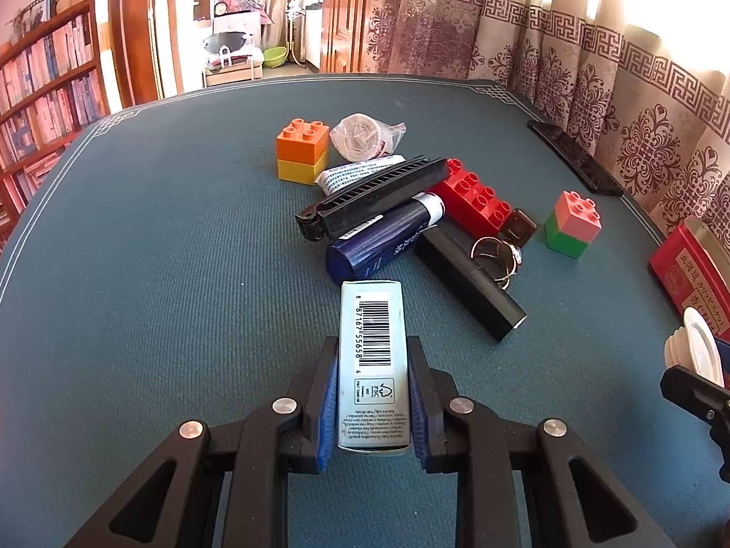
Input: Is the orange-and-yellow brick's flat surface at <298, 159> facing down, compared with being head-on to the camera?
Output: yes
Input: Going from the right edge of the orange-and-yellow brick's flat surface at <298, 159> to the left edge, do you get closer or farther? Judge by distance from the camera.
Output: farther
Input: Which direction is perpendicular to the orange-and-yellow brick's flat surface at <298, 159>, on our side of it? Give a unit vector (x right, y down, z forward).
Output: x=-0.23, y=0.74, z=-0.63
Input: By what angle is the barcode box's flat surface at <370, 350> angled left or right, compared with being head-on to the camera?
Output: 1 degree left
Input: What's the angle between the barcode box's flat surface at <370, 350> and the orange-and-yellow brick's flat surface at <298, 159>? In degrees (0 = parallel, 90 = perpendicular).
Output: 86 degrees
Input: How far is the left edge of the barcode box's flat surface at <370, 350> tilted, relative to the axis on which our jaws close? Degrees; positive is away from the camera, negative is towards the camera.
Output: 2
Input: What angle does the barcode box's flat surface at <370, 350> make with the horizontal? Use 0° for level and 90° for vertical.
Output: 7 degrees
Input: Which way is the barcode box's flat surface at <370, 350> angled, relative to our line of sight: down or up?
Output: up
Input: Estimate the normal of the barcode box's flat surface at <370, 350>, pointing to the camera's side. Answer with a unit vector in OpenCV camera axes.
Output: x=-0.03, y=-0.59, z=-0.80
